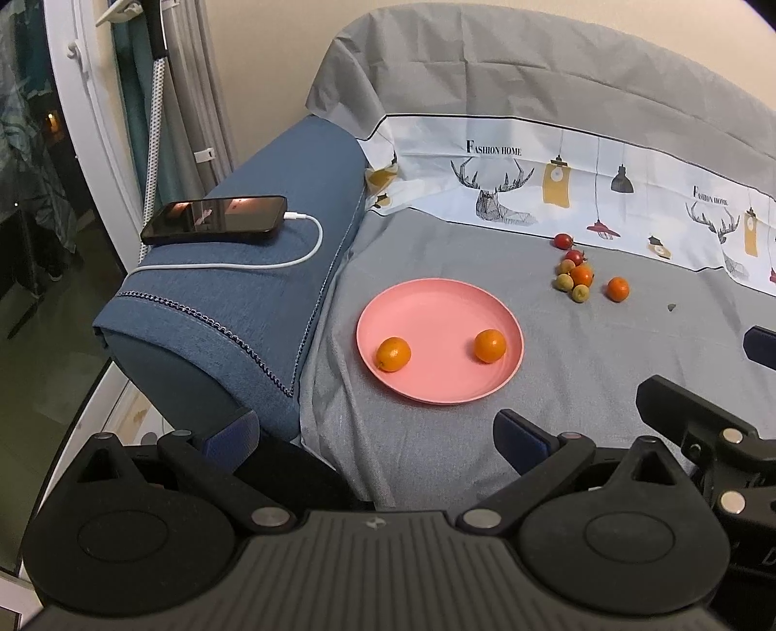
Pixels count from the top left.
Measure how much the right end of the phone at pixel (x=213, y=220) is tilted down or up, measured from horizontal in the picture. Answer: up by 4°
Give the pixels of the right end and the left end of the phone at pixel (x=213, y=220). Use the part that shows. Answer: (x=287, y=217) and (x=140, y=227)
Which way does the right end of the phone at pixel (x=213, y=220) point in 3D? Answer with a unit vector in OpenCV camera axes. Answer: x=0.99, y=0.00, z=0.12
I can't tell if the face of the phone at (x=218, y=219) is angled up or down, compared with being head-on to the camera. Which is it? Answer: up
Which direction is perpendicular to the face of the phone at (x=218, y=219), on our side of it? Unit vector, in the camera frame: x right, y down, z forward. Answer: x=0.09, y=-0.67, z=-0.73
